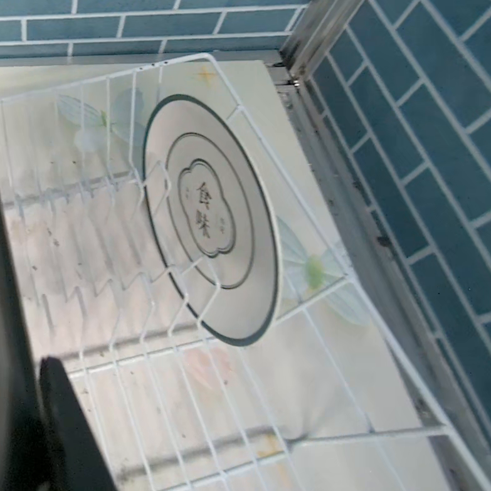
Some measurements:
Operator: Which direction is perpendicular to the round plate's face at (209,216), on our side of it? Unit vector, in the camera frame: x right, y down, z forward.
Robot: x=-0.78, y=0.23, z=-0.58
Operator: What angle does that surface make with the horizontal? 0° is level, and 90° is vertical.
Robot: 84 degrees.
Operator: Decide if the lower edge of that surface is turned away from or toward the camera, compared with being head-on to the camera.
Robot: Away.
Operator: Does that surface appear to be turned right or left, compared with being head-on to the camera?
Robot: Left.
